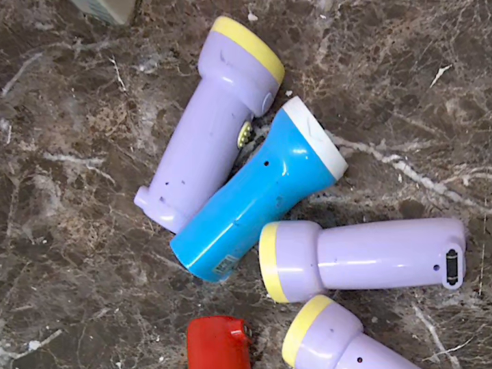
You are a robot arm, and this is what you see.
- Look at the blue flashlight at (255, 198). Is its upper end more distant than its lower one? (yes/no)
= No
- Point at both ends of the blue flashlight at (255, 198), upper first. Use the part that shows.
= (322, 127) and (188, 269)
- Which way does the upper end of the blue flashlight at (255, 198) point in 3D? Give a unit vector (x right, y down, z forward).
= x=0.70, y=-0.69, z=-0.21
